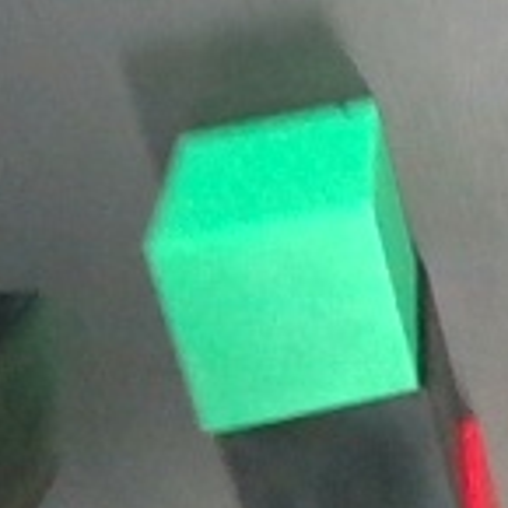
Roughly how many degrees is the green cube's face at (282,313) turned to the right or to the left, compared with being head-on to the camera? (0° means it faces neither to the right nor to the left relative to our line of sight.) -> 3° left
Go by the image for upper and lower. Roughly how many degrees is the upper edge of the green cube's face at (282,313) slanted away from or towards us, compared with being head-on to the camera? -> 32° towards
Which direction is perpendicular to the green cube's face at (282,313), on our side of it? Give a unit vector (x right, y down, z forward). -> (-0.06, 0.49, -0.87)
